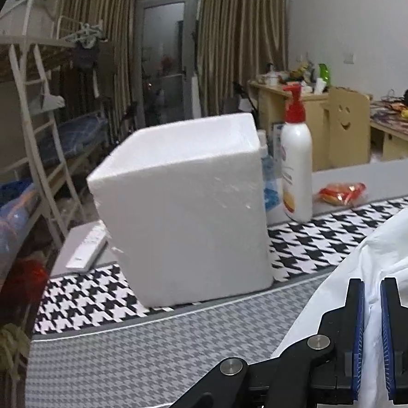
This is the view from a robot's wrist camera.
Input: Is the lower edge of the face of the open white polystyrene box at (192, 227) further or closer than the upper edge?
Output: Further
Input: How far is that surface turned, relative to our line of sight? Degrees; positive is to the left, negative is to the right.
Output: 6
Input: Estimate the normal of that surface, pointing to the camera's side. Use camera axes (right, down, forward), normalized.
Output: x=-0.07, y=0.47, z=-0.88
